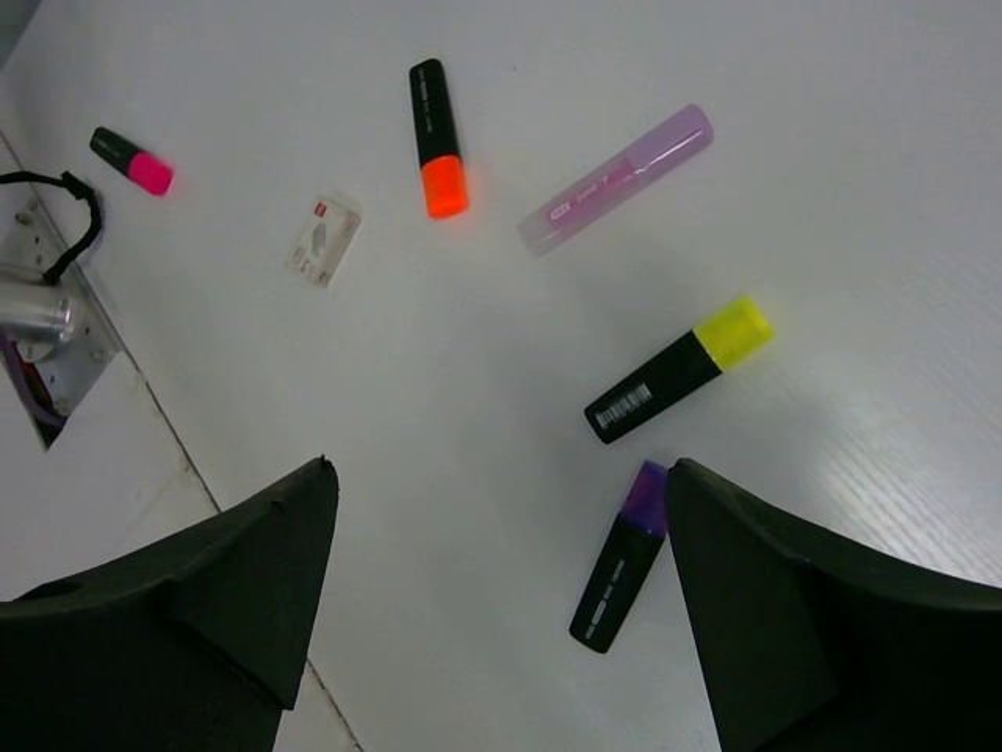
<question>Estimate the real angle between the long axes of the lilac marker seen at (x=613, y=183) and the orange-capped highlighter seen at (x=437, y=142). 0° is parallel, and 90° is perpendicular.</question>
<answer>75°.</answer>
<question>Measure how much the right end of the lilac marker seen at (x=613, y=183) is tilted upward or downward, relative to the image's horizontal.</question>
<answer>33° up.</answer>
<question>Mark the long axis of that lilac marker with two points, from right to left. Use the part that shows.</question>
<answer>(x=709, y=120) and (x=525, y=241)</answer>
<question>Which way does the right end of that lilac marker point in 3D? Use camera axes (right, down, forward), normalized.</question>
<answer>(0.81, -0.48, -0.33)</answer>
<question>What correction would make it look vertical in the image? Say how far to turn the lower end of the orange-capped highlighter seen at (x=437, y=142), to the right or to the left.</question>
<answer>Turn it 9° left.</answer>
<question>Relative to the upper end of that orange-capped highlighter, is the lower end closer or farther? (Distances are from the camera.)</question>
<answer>Closer.</answer>
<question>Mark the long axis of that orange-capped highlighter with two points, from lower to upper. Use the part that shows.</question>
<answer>(x=449, y=217) and (x=423, y=59)</answer>
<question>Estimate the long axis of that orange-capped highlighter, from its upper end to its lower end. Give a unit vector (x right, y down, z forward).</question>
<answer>(0.17, 0.97, -0.19)</answer>
